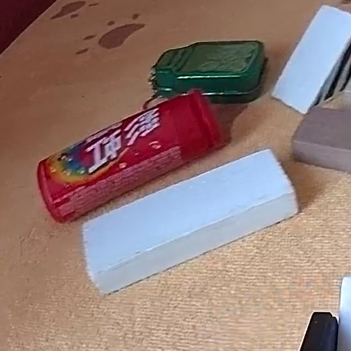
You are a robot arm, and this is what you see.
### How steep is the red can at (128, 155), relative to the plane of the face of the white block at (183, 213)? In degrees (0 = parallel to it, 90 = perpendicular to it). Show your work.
Ends: left (43, 200); right (215, 113)
Axis, right to left (right, down, forward): [-0.90, 0.43, -0.04]
Other normal: [-0.29, -0.68, -0.67]
Result: 0 degrees.

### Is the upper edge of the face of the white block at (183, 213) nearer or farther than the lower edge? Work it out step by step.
Normal (right, down, forward): [-0.29, -0.68, -0.67]
Result: Farther.

